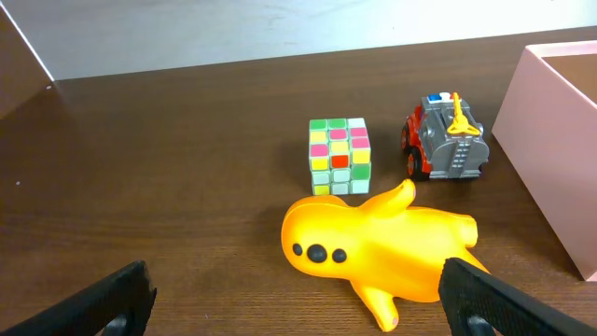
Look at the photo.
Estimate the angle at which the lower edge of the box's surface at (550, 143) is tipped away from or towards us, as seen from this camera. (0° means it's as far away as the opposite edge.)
2° away.
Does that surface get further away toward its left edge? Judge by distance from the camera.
Yes.
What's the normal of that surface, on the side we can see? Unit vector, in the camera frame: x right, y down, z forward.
[-0.99, 0.03, 0.16]
